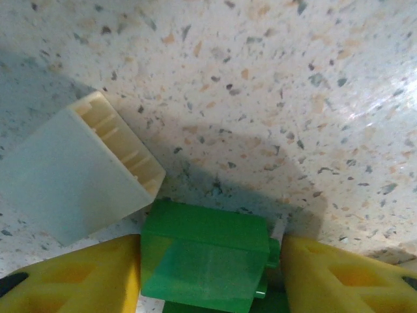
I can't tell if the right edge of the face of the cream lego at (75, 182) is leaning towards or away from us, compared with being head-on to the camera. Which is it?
towards
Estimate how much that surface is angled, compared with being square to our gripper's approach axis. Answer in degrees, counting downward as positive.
1
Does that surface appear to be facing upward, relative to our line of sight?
nope
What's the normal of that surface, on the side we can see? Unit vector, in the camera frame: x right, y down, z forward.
(-0.10, 0.46, -0.88)
